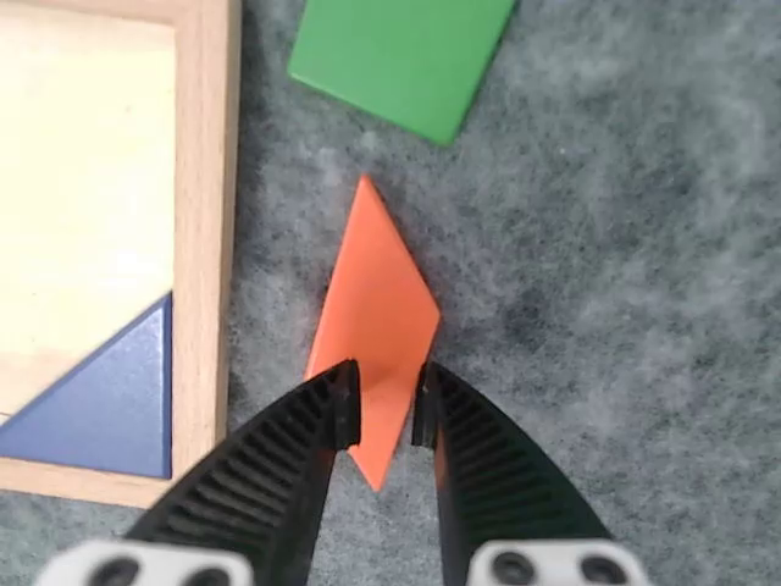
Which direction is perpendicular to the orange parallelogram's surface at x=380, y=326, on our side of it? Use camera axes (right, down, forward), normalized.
[-0.05, 0.32, -0.94]

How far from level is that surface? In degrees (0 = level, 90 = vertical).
3°.

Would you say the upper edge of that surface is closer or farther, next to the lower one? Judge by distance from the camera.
Closer.

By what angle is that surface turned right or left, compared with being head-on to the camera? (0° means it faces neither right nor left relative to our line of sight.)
4° left.

